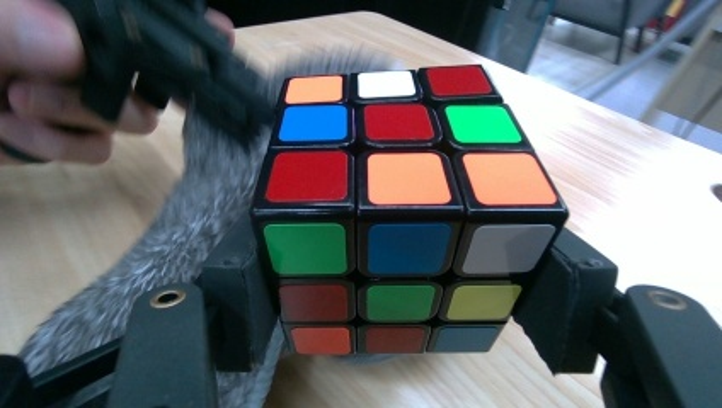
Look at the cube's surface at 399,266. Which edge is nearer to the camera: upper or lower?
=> Upper.
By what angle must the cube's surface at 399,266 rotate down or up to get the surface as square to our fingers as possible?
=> Turn it 22 deg up.
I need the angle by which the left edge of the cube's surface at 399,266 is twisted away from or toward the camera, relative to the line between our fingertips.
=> 2 deg toward.
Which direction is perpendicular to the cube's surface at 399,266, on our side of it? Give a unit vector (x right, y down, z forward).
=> [0.03, 0.64, -0.76]
